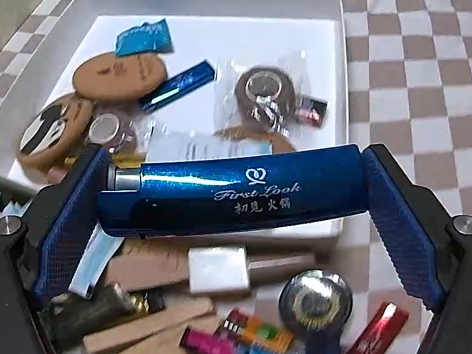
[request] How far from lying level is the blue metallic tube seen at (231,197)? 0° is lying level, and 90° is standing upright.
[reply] 7 degrees.
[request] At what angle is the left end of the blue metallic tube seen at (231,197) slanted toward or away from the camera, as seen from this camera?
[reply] 3 degrees toward the camera.
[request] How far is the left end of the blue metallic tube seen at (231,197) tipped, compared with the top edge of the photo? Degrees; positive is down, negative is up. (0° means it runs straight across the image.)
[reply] 5
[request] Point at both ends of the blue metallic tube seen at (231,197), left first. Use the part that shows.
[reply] (97,203) and (365,178)
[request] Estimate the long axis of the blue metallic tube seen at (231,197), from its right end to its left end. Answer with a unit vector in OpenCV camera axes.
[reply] [-0.99, 0.10, -0.06]
